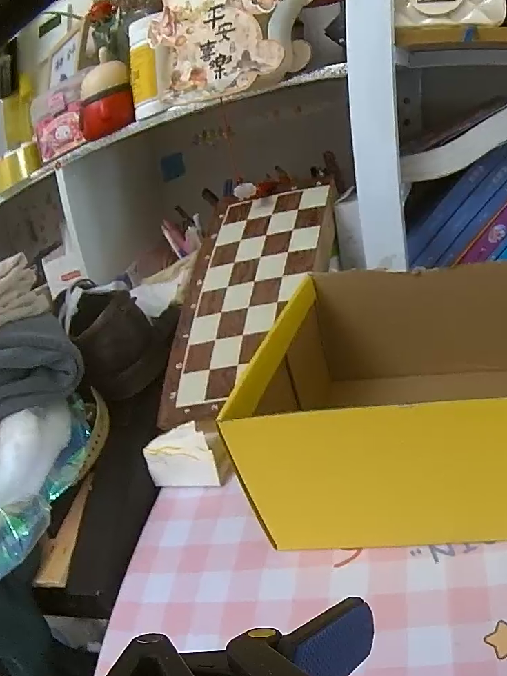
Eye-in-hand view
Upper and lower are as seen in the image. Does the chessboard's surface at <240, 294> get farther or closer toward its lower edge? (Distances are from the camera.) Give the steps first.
Normal (right, down, forward): x=-0.40, y=-0.52, z=-0.75
Result: Closer
